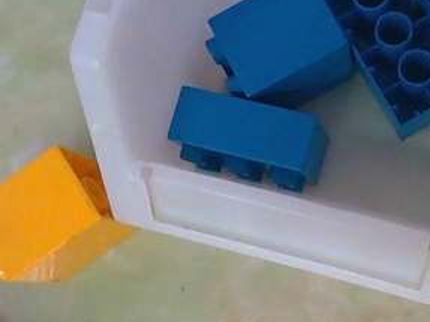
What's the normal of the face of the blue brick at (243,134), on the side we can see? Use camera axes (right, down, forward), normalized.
(-0.33, -0.17, -0.93)
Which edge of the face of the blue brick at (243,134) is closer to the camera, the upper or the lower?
Lower
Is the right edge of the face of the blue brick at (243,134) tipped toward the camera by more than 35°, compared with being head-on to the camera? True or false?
False
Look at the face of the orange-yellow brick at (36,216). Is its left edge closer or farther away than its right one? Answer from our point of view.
Farther away
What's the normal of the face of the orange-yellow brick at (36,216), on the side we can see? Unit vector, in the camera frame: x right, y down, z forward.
(-0.32, -0.19, -0.93)
